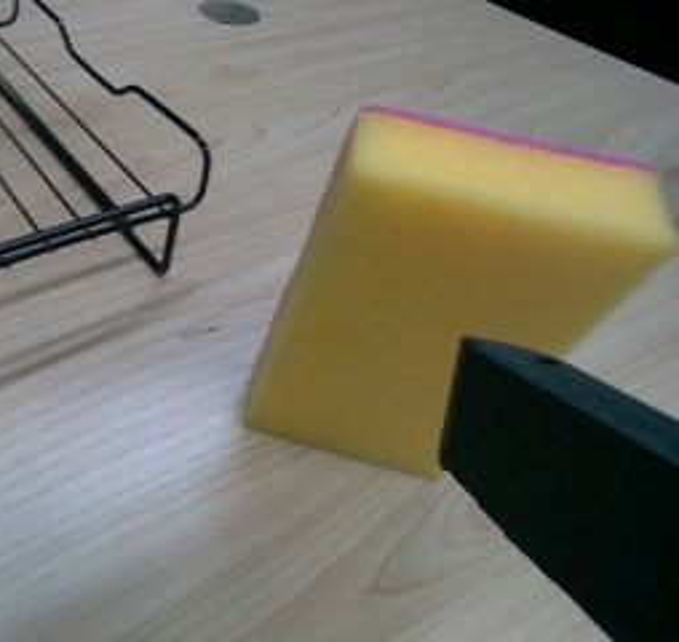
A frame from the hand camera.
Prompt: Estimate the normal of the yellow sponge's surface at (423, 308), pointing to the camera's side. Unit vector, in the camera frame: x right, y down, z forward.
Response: (-0.02, 0.69, -0.72)

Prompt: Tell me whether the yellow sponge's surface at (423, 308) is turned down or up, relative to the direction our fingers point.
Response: Down

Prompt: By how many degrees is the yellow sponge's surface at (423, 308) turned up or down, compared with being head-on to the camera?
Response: 43° down

